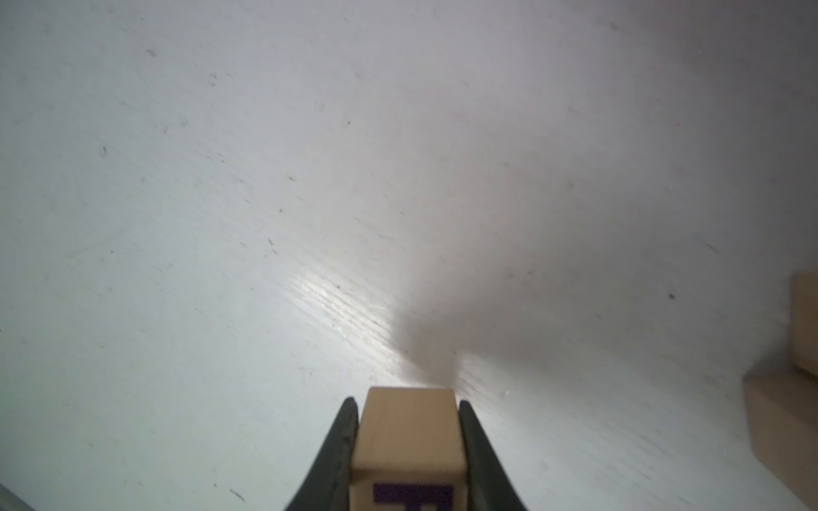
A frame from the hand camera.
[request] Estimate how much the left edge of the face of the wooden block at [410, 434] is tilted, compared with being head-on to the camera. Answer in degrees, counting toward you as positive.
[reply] 1
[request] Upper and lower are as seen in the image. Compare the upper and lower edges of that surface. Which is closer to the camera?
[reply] Lower.
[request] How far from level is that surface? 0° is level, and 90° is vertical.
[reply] 85 degrees.
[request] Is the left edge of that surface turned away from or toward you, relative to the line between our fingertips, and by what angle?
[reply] 1 degree toward.
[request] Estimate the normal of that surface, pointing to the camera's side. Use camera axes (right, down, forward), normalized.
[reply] x=0.01, y=-0.95, z=-0.31
